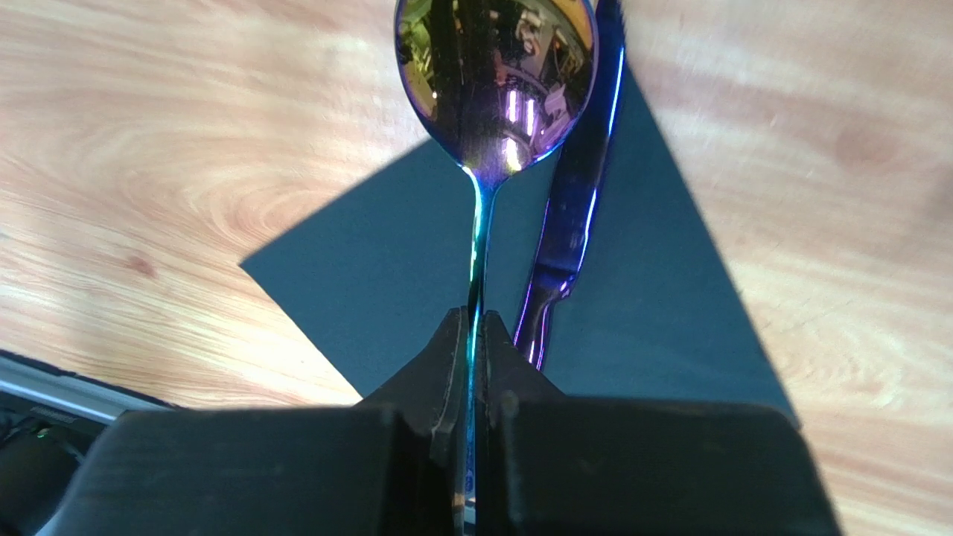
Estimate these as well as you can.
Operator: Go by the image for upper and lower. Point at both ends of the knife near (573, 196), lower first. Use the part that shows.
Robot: (524, 365) and (629, 2)
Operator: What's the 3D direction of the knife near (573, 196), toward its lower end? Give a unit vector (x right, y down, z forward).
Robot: x=-0.15, y=0.82, z=0.55
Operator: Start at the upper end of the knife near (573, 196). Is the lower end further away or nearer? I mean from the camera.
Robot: further away
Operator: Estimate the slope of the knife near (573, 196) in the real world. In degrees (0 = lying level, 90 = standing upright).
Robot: 0 degrees
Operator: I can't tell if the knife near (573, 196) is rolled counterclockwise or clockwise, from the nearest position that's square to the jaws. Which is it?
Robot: clockwise
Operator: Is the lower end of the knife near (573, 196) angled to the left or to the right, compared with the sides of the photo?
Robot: to the left
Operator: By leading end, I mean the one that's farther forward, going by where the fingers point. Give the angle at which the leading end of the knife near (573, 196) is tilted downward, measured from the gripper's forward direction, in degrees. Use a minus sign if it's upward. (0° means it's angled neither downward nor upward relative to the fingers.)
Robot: -73
